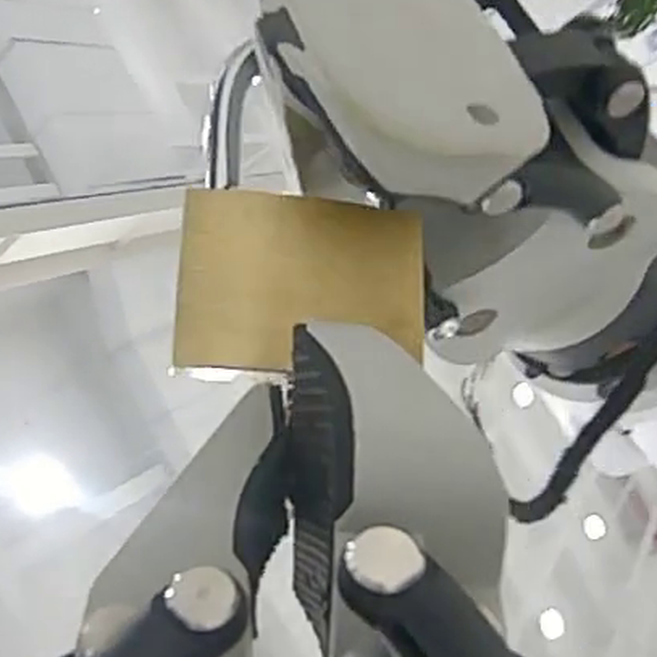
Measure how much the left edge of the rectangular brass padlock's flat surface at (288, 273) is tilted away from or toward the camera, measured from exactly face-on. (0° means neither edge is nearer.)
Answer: 2° toward the camera
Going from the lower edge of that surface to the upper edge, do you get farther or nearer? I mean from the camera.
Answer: farther
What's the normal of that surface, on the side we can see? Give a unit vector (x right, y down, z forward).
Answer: (0.08, -0.23, -0.97)
